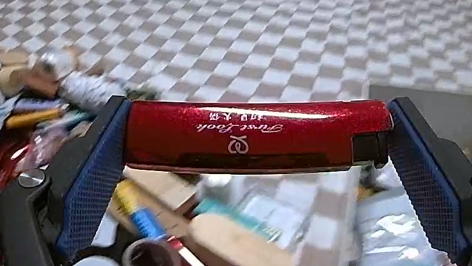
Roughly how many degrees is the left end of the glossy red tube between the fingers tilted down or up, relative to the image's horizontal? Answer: 1° down
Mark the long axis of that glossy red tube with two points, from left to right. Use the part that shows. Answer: (122, 137) and (393, 130)
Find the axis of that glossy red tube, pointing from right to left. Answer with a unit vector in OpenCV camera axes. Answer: (-1.00, 0.02, 0.02)
